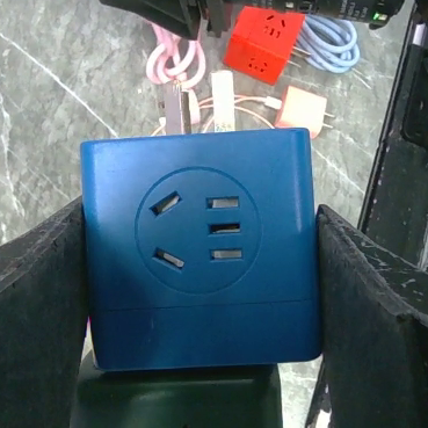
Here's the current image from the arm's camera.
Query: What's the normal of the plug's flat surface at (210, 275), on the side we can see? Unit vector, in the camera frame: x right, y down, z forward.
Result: [-0.04, 0.02, -1.00]
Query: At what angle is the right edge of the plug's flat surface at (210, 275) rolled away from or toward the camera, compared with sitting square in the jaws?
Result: 1° toward
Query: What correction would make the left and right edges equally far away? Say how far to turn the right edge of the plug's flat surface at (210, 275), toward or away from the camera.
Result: Turn it 3° away from the camera
